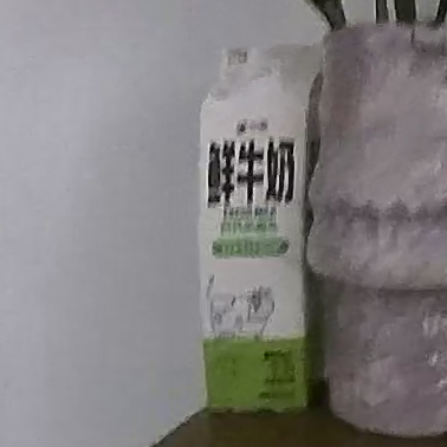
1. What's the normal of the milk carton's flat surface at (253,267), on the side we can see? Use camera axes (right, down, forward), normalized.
x=-0.32, y=0.13, z=-0.94
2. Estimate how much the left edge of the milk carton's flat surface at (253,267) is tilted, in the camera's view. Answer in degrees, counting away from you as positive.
17
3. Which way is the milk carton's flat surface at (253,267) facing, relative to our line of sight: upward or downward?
down
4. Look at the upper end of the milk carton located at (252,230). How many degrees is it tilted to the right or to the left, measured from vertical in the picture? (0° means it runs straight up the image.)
0 degrees
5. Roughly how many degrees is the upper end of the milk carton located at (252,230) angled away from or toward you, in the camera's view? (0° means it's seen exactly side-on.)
8 degrees toward
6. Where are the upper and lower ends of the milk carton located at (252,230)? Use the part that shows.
(258,46) and (261,415)
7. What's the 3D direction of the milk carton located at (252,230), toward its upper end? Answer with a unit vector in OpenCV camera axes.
x=-0.05, y=-0.99, z=-0.12
